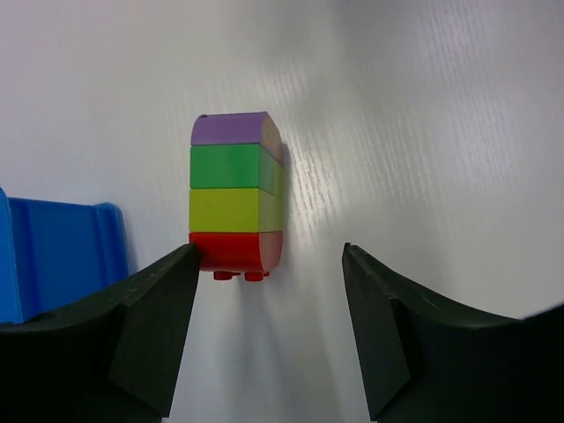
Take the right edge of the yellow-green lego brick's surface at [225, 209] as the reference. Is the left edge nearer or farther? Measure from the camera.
farther
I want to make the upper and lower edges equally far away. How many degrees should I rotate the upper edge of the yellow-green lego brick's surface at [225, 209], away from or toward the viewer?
turn it toward the viewer by 3°
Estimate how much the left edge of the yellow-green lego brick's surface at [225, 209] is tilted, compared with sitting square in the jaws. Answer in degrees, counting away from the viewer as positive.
5
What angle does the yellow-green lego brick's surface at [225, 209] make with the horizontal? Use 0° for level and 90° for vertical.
4°
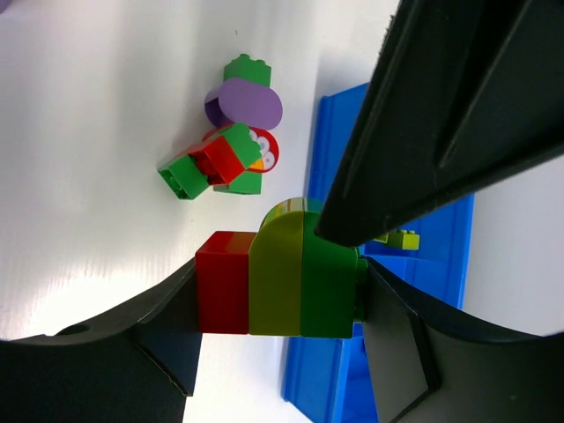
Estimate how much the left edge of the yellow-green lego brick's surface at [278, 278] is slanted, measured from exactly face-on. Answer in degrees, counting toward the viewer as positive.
-5
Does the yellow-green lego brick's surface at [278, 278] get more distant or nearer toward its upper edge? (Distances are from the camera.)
nearer
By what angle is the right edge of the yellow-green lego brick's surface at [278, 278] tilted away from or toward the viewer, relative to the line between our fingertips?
toward the viewer by 4°
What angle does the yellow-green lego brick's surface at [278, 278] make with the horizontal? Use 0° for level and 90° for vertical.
39°
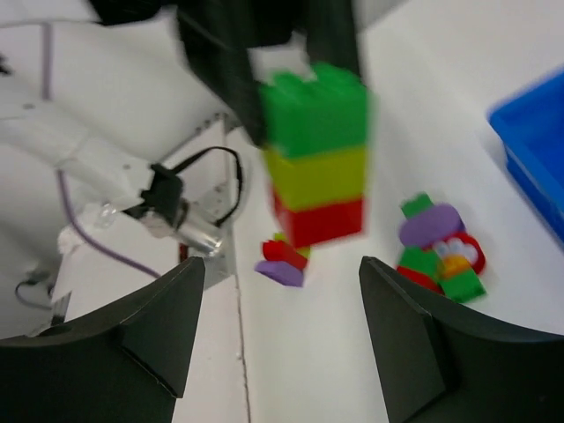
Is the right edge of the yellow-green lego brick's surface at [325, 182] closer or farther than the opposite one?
farther
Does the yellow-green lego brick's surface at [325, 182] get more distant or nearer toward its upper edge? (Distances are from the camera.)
nearer
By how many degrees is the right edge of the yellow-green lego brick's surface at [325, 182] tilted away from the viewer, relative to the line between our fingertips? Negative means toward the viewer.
13
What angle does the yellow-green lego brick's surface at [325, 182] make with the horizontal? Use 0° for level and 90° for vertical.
79°
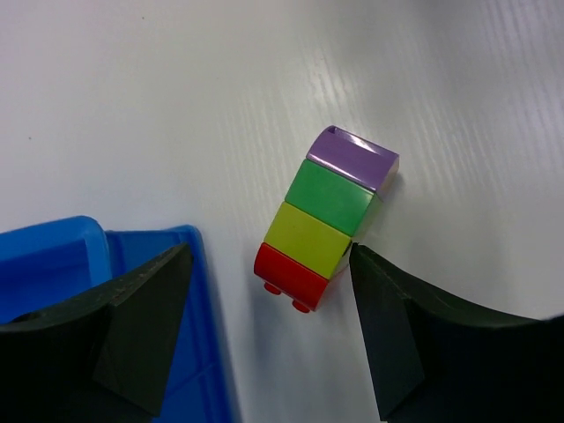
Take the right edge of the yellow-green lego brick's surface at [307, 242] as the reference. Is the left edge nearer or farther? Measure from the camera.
farther
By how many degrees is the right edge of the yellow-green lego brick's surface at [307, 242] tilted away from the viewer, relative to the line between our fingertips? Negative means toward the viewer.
-17
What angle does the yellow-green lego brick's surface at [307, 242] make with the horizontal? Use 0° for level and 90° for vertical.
1°
